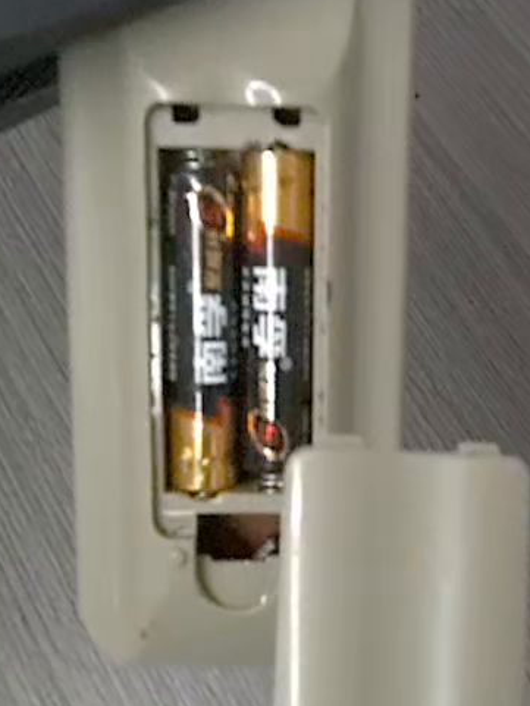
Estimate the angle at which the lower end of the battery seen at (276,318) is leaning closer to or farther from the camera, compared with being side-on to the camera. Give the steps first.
Ends: lower (277,488); upper (275,145)
Axis, upper to lower (right, down, forward): (0.01, 0.98, 0.21)
Result: 11 deg farther.
